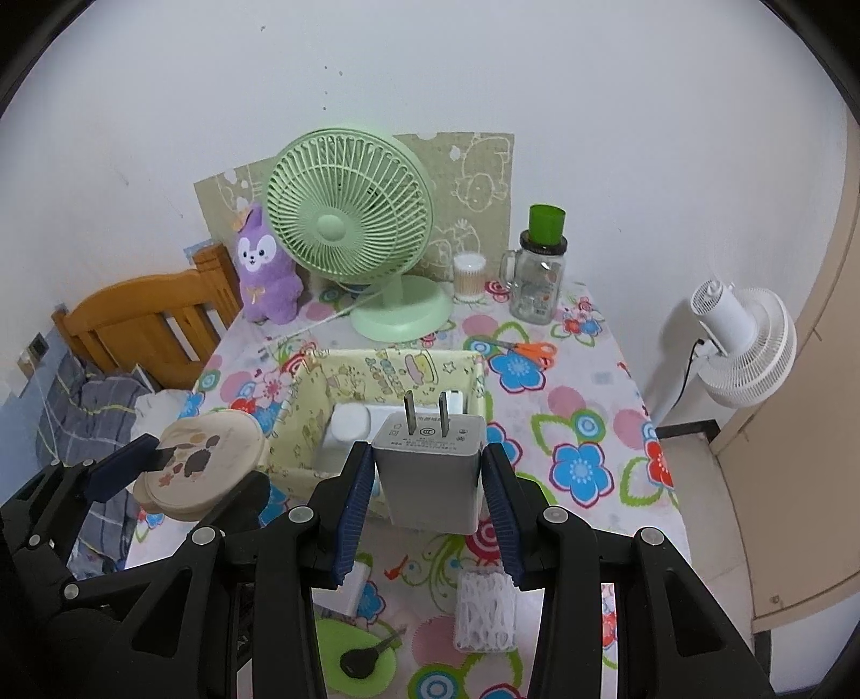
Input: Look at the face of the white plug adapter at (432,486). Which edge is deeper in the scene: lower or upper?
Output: the lower edge
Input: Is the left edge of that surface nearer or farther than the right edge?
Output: farther
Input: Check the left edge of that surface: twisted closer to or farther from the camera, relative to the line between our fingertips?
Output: farther from the camera
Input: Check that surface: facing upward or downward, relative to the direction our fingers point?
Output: downward
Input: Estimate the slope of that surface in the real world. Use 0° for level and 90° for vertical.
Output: 73°
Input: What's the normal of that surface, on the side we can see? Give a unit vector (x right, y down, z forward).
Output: x=-0.16, y=0.43, z=-0.89
